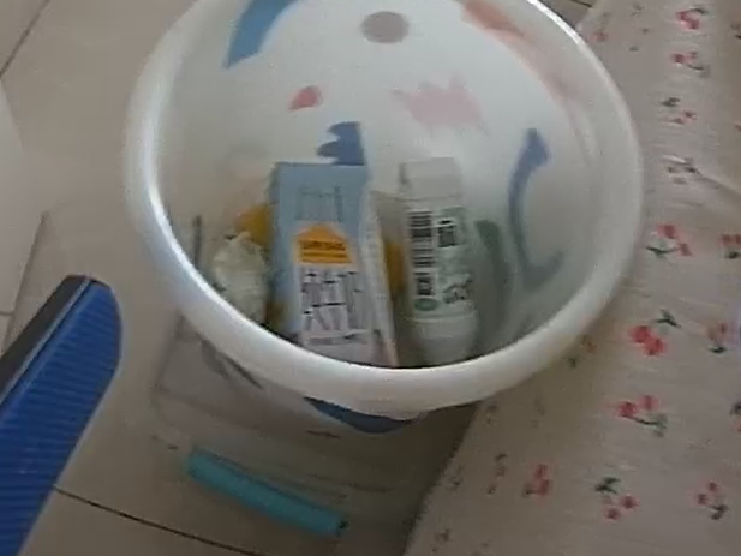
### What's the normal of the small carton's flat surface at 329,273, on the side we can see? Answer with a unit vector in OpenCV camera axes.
[0.31, -0.37, -0.88]

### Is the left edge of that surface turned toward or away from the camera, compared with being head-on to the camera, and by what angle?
toward by 16 degrees

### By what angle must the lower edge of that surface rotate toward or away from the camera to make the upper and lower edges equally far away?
turn it away from the camera by 23 degrees

